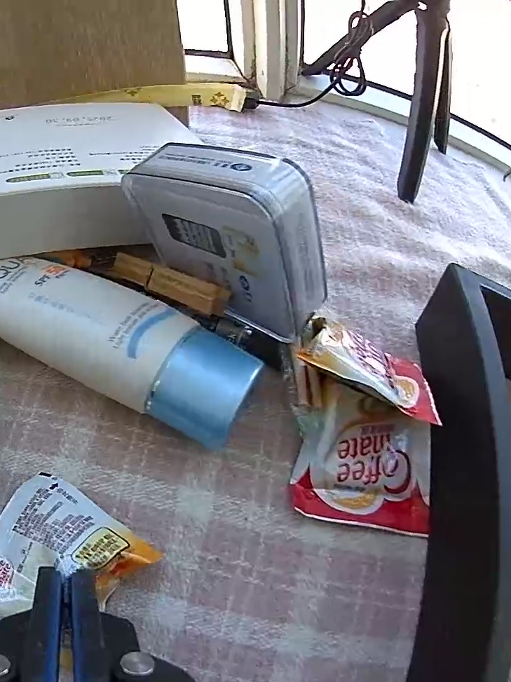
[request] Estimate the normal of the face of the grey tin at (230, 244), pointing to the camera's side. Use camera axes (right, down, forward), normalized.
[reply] [-0.60, 0.67, -0.44]
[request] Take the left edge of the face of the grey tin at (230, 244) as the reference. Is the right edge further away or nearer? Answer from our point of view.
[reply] nearer
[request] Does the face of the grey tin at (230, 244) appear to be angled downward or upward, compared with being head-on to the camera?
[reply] downward
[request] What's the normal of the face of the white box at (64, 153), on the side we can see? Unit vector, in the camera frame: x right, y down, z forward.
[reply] [0.35, -0.65, -0.67]
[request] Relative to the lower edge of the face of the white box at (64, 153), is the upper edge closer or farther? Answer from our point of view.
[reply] farther
